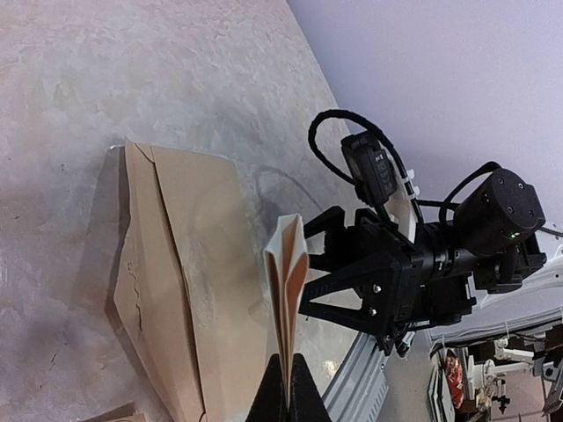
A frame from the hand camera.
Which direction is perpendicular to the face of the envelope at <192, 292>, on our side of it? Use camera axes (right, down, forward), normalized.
[0.78, -0.28, -0.57]

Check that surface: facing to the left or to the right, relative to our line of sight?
to the right

